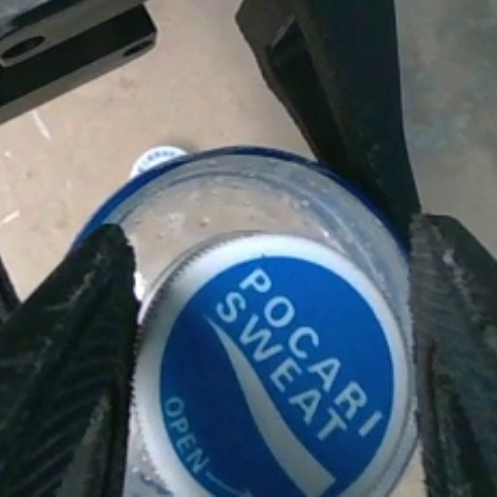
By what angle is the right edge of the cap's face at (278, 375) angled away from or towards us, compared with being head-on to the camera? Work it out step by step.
Normal (right, down, forward): [0.03, 0.01, -1.00]
Result: 4° away
